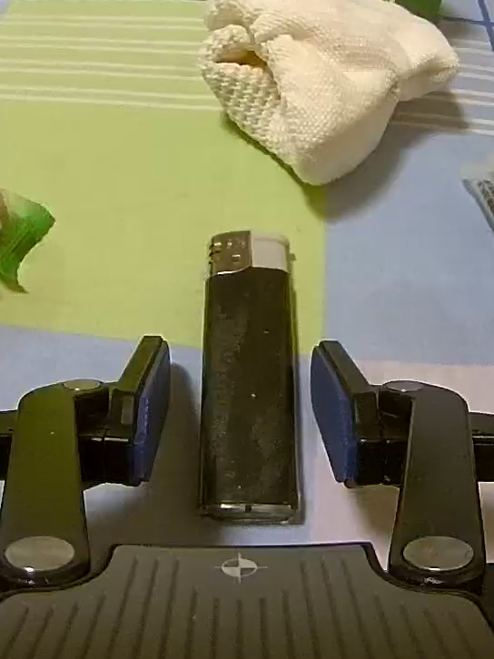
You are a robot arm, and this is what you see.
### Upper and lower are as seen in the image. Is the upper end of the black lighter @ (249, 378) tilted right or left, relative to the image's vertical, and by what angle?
0 degrees

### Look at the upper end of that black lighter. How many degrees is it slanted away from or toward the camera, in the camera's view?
away from the camera by 28 degrees

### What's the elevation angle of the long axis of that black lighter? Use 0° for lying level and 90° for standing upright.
0 degrees

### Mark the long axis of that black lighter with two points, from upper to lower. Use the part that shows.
(249, 231) and (248, 523)

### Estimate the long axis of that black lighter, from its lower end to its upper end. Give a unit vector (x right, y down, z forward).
[0.00, -0.86, 0.51]

